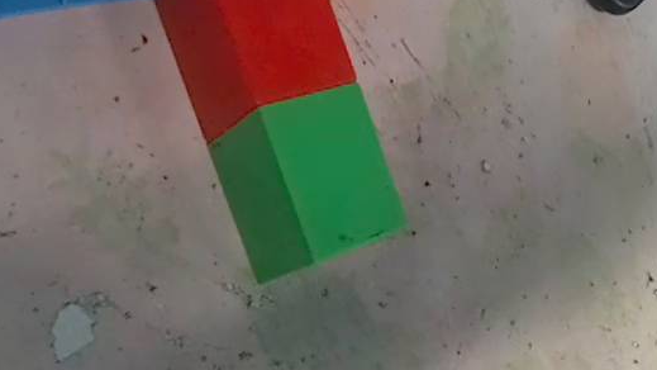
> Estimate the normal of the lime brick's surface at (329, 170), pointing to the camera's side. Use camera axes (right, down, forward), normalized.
[0.47, -0.23, -0.85]
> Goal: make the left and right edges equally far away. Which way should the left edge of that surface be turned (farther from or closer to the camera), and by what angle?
Turn it 29 degrees farther from the camera
